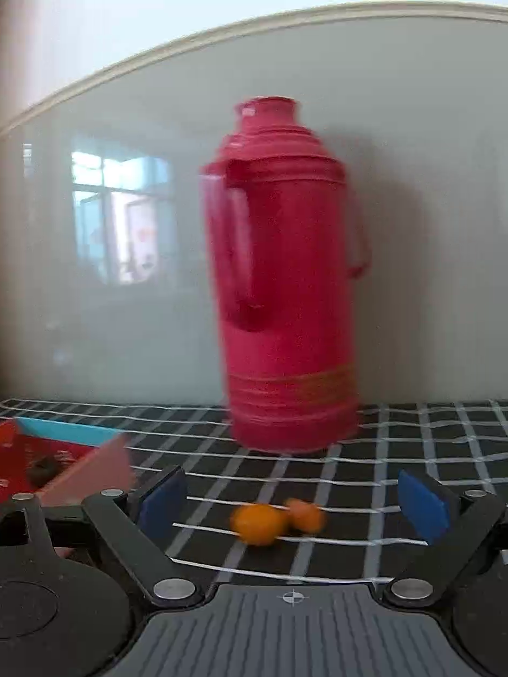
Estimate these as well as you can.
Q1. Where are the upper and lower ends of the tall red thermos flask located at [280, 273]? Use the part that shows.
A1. [264, 97] and [298, 452]

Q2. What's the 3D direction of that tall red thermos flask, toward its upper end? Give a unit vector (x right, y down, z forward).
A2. [-0.11, -0.97, -0.22]

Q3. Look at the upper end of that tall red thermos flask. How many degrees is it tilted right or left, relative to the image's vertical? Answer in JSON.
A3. {"direction": "left", "degrees": 5}

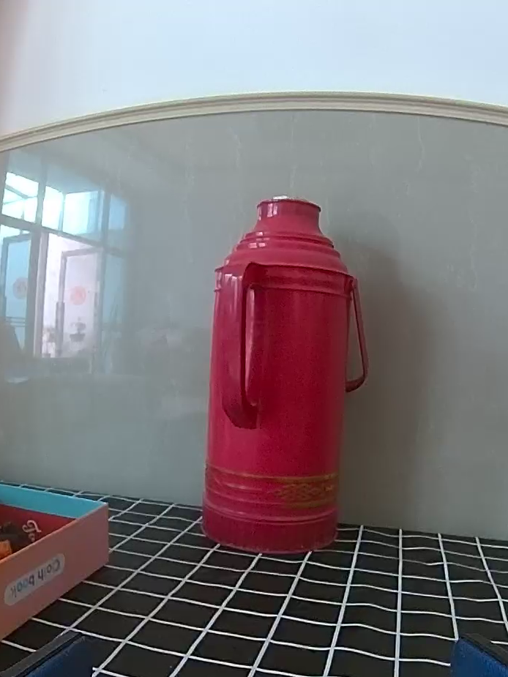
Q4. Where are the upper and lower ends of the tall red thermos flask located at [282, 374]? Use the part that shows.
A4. [298, 198] and [265, 552]

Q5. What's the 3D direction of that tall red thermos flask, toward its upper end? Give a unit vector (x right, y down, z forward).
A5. [0.08, -1.00, 0.00]

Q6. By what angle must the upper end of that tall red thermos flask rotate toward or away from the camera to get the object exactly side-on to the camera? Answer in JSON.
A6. {"turn": "away", "degrees": 4}

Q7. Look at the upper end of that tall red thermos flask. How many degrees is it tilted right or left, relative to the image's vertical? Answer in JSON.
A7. {"direction": "right", "degrees": 5}

